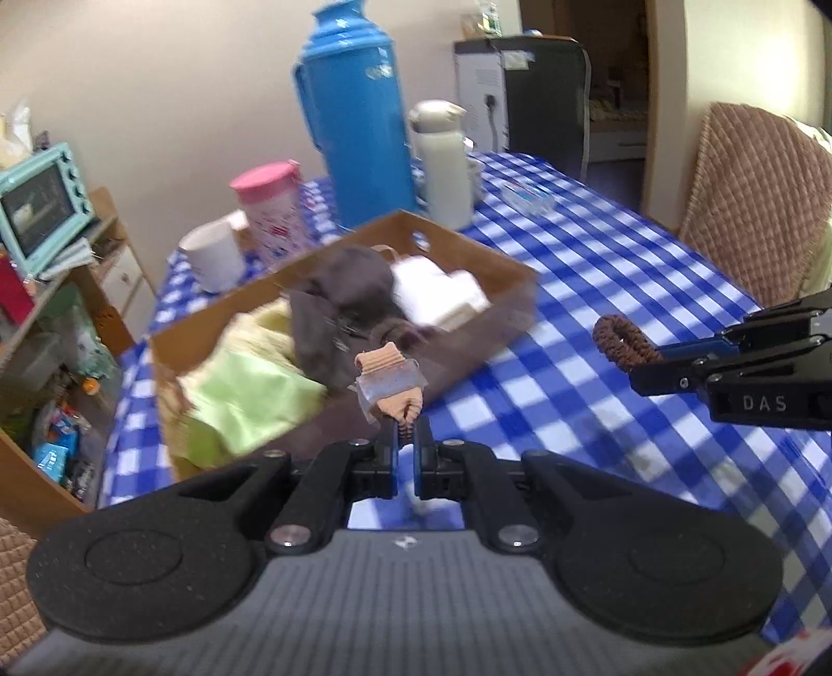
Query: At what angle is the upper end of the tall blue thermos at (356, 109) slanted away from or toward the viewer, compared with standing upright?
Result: Away by 3 degrees
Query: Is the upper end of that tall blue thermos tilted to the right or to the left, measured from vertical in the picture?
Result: Left
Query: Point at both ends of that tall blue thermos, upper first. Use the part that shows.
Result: (327, 2) and (384, 219)
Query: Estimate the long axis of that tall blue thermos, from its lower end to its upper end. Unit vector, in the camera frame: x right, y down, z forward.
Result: [-0.19, -0.76, -0.62]
